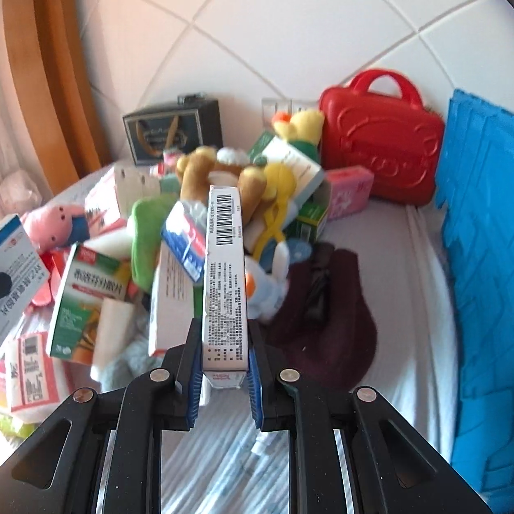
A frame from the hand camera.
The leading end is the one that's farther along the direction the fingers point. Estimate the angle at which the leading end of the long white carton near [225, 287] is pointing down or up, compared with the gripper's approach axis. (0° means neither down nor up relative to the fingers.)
up by 37 degrees
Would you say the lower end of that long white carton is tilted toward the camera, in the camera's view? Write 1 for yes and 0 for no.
1
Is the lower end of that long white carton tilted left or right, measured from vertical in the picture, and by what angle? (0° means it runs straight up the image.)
0 degrees
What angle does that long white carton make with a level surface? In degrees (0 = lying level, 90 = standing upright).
8 degrees
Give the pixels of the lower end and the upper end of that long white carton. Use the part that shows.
[224, 387] and [225, 186]
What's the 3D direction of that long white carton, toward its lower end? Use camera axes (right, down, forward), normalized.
[0.07, 0.78, -0.62]
